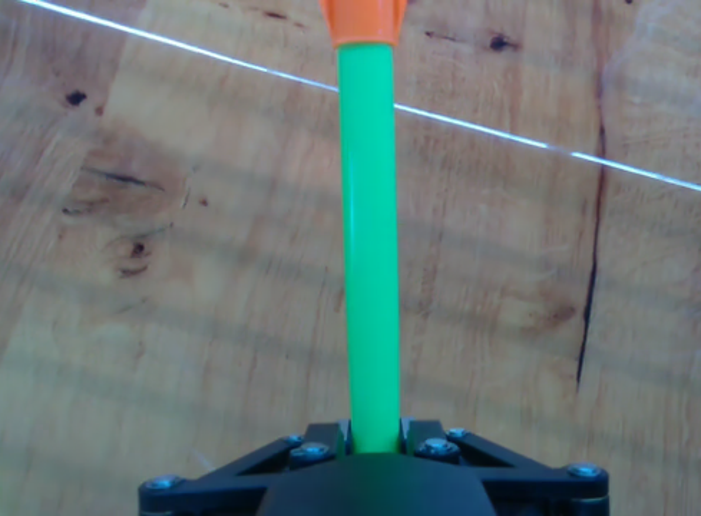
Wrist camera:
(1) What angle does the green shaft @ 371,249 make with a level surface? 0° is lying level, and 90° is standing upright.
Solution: 20°
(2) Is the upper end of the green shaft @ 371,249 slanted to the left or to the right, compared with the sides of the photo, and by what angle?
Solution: left by 2°
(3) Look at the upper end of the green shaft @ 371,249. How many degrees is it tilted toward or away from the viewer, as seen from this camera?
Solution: toward by 5°
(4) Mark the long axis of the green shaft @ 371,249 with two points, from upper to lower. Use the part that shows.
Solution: 362,44 and 380,452
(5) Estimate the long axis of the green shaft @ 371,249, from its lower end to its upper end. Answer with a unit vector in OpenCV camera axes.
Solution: x=-0.05, y=-0.99, z=-0.10
